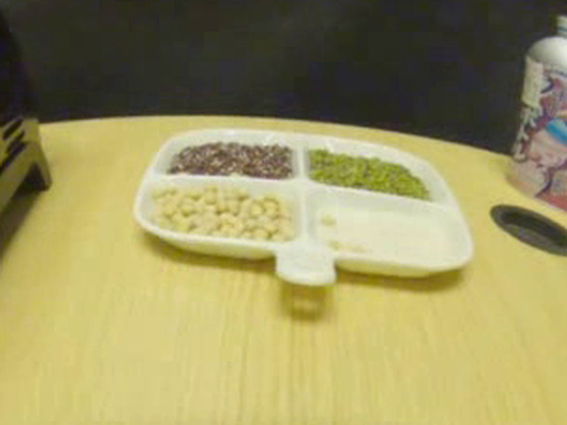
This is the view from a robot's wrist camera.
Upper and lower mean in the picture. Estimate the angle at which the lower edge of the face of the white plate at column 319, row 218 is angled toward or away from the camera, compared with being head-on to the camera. toward the camera by 61°
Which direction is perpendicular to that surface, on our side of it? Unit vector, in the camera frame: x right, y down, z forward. x=0.05, y=-0.88, z=-0.48
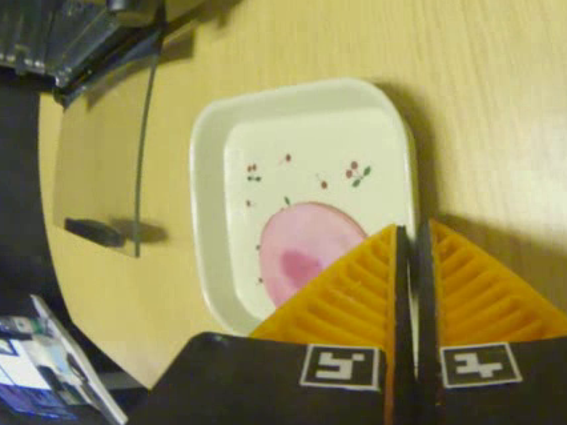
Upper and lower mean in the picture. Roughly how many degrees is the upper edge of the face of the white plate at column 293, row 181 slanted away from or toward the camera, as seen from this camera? toward the camera by 2°
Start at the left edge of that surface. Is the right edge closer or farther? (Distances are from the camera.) closer
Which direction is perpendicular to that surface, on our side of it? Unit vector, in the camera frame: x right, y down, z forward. x=-0.73, y=0.08, z=-0.68
